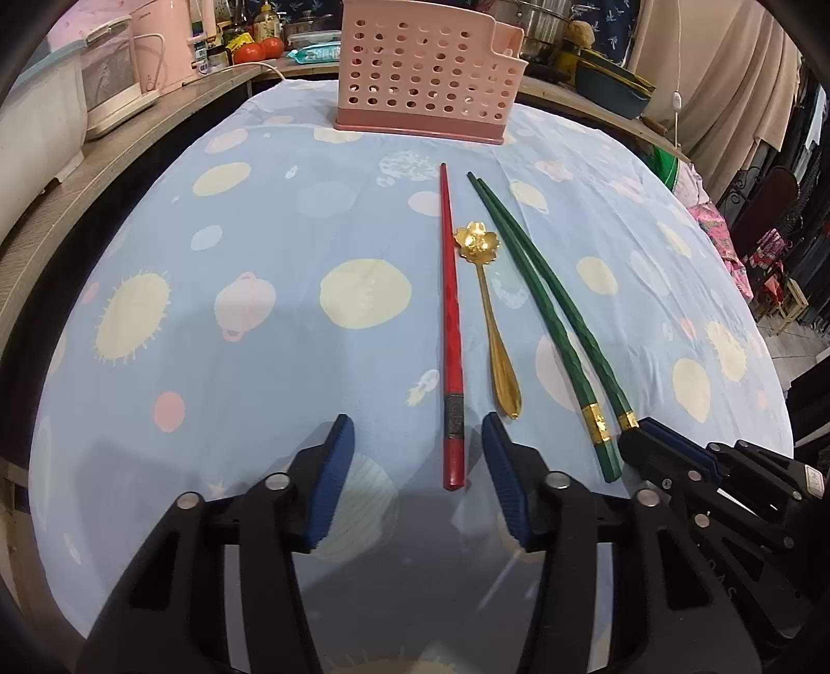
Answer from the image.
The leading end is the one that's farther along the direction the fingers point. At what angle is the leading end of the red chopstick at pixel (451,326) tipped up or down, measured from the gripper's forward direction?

43 deg up.

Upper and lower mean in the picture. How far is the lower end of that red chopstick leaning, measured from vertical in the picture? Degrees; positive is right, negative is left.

2

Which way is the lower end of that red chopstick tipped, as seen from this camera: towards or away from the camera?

Towards.

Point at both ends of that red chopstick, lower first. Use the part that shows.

(453,490) and (442,163)

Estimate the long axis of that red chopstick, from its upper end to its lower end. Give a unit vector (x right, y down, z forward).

(-0.04, 0.85, -0.53)

